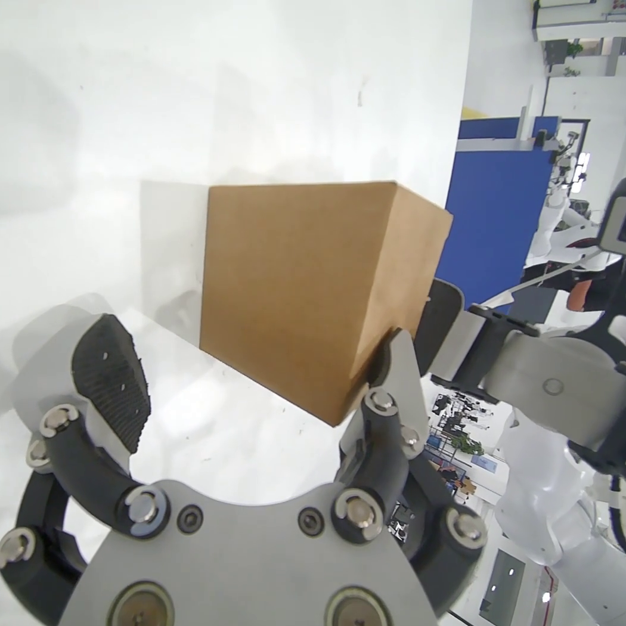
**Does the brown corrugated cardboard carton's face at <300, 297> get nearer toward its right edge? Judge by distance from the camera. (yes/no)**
Yes.

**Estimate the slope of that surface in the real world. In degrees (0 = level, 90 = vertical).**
84°.

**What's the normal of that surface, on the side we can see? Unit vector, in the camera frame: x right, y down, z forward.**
(-0.43, 0.15, -0.89)

